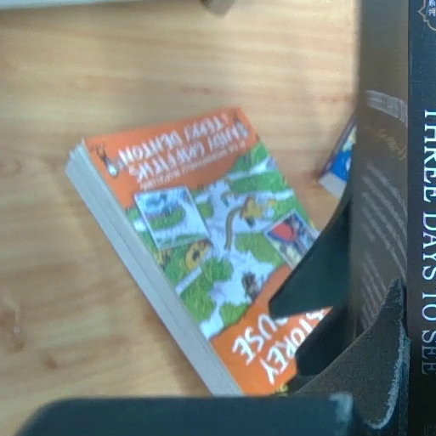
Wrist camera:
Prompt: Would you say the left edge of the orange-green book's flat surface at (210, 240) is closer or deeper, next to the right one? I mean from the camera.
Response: Closer.

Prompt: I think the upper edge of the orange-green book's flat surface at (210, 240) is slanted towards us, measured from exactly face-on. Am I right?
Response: No.

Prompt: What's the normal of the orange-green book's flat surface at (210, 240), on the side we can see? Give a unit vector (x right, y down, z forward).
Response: x=0.45, y=-0.41, z=-0.79

